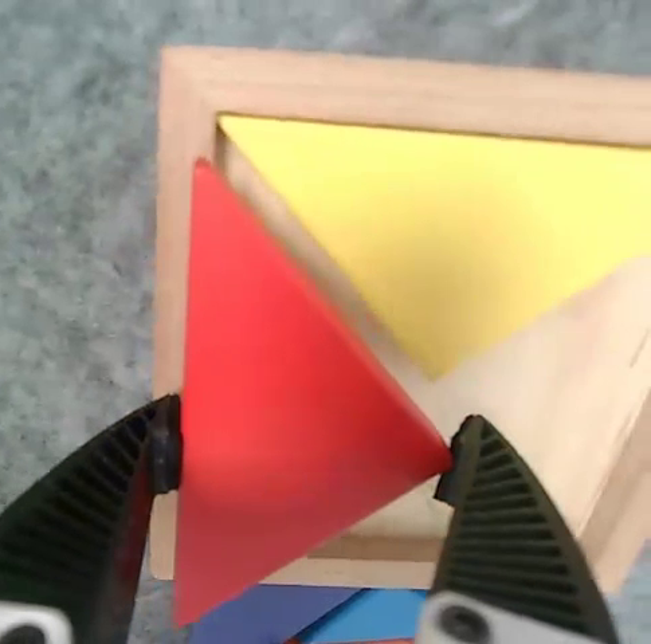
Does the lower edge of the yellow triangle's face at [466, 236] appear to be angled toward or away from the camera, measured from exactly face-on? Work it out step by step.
Normal (right, down, forward): (0.17, 0.47, -0.87)
Result: Away.
